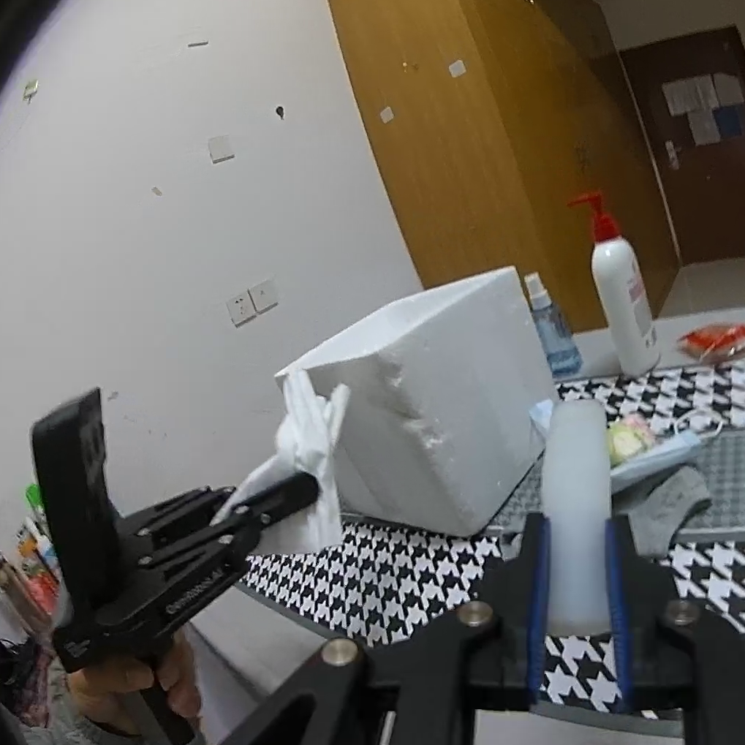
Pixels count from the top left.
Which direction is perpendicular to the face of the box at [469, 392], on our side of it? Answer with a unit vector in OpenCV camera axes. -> (0.56, -0.08, -0.82)
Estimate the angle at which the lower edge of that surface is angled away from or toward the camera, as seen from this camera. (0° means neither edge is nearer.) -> Toward by 4°.
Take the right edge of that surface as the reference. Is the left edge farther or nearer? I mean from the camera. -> Nearer.
